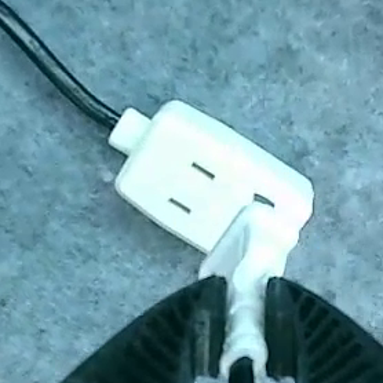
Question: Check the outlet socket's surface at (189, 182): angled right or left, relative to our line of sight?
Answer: left

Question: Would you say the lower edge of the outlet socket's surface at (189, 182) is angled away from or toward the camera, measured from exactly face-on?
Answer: away from the camera

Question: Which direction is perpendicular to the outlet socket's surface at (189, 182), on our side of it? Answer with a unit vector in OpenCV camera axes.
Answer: [-0.19, 0.32, -0.93]

